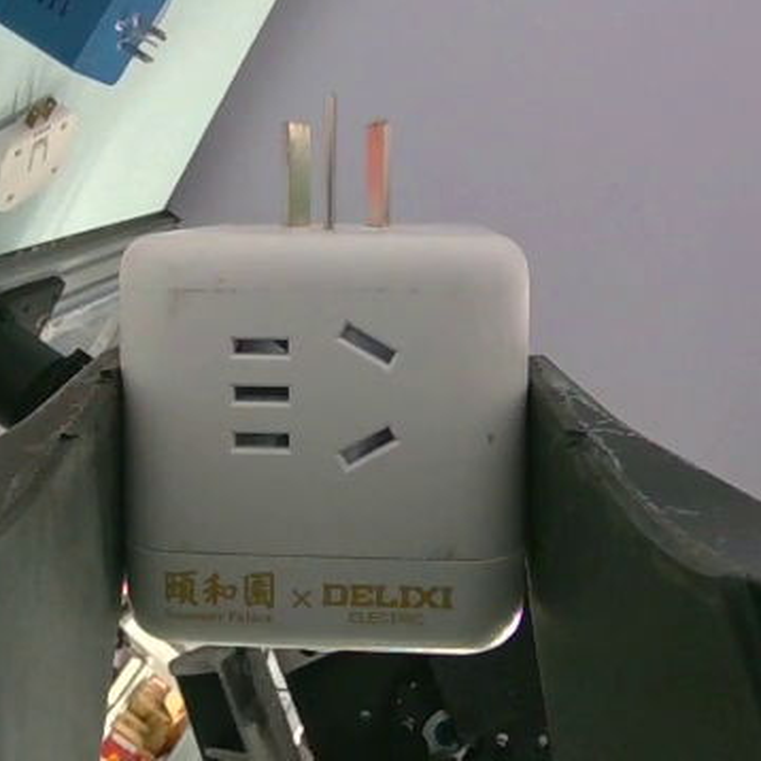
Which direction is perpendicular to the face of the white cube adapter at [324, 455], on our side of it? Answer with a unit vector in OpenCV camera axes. x=0.02, y=0.17, z=-0.99
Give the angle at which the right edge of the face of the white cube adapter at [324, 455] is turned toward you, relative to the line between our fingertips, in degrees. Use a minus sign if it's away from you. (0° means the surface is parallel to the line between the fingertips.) 1
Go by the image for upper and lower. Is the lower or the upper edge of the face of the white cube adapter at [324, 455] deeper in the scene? the lower edge
